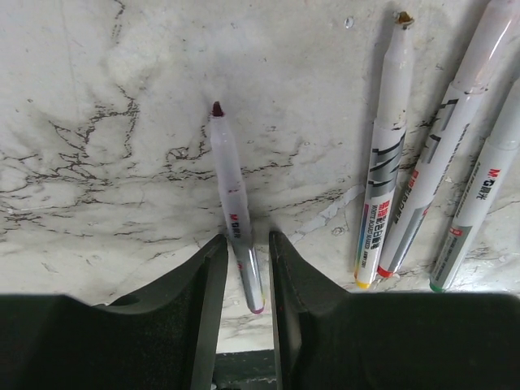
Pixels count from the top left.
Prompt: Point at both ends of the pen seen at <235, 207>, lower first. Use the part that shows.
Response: <257, 313> and <214, 102>

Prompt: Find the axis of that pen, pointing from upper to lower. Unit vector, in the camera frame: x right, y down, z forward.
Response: (0.09, 0.74, 0.67)

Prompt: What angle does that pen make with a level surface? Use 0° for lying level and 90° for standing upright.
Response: 3 degrees

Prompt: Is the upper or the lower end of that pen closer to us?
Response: Upper

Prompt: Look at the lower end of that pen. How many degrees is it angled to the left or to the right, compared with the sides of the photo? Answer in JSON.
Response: {"direction": "right", "degrees": 11}

